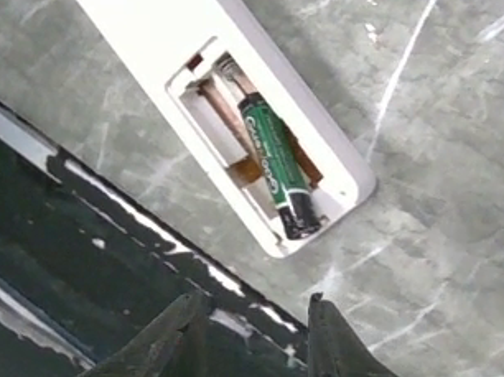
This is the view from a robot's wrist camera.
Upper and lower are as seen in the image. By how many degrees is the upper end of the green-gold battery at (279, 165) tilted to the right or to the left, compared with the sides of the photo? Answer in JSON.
{"direction": "left", "degrees": 21}

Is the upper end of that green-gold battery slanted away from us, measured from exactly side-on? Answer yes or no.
yes

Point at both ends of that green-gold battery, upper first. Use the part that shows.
(251, 93) and (306, 236)

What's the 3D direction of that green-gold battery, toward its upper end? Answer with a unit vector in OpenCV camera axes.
x=-0.33, y=-0.89, z=0.31

